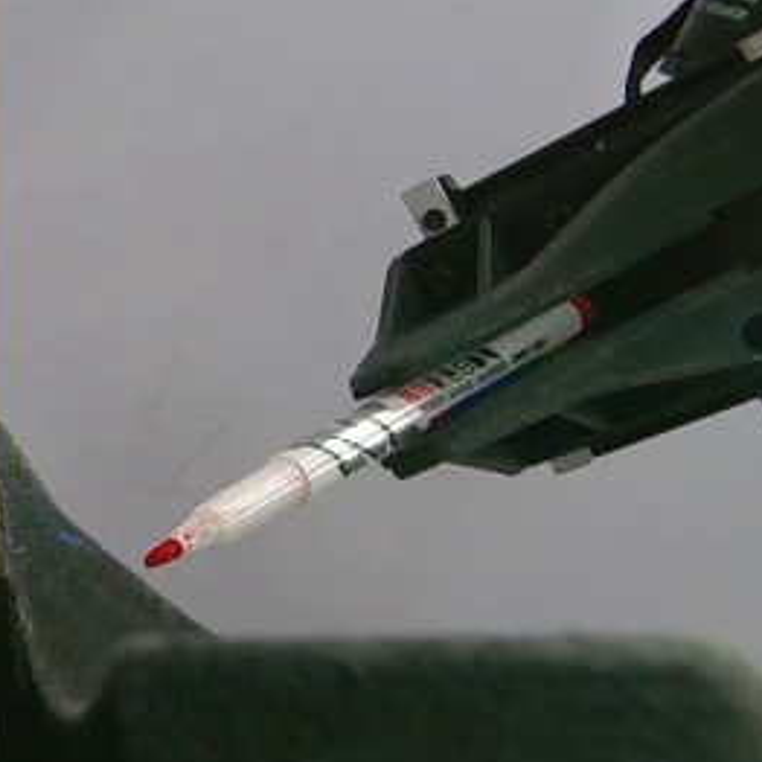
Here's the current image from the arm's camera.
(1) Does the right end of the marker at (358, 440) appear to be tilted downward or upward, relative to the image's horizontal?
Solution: up
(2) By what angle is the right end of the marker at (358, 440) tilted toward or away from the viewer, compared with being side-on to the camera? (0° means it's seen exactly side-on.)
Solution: away by 44 degrees
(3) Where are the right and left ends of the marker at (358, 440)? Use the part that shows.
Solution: (592, 306) and (143, 562)
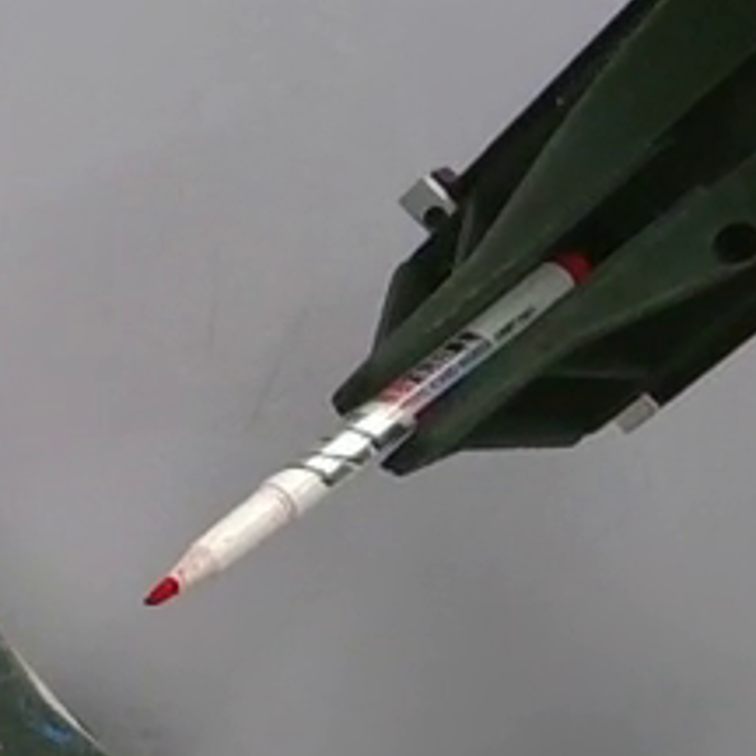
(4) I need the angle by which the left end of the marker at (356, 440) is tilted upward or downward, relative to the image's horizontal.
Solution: down by 39 degrees
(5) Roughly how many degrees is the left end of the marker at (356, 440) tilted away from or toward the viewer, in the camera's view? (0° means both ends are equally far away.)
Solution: toward by 34 degrees
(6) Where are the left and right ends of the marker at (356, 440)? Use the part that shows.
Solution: (148, 607) and (581, 259)
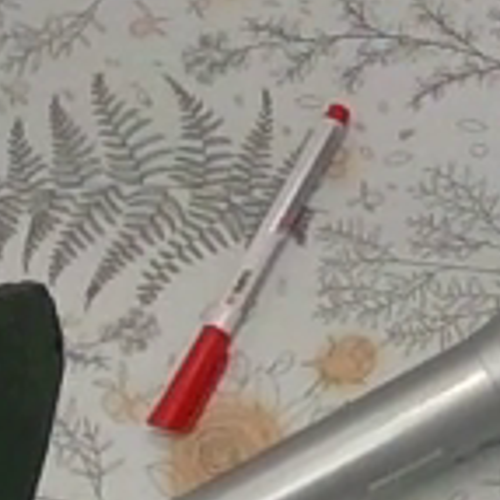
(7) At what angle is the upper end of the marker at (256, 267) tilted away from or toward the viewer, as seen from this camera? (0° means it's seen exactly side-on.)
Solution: away by 15 degrees
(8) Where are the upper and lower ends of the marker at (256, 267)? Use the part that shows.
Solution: (344, 106) and (165, 433)
